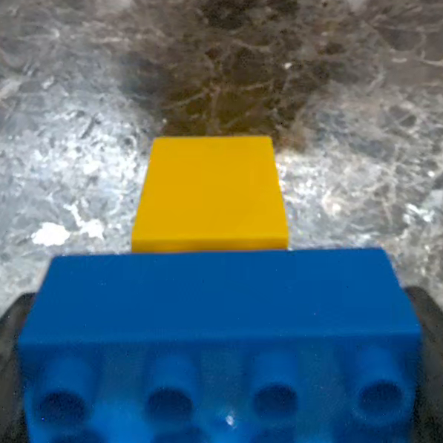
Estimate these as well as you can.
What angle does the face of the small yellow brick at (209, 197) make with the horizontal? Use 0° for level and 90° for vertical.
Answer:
86°
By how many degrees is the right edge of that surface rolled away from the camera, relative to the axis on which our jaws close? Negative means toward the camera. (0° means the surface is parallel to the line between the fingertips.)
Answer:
-1
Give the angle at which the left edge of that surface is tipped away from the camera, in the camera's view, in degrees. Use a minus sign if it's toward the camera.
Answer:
2
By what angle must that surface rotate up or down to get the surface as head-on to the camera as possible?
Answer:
turn it down by 52°
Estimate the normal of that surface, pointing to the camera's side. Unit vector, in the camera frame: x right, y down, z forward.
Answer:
(-0.01, -0.76, -0.65)
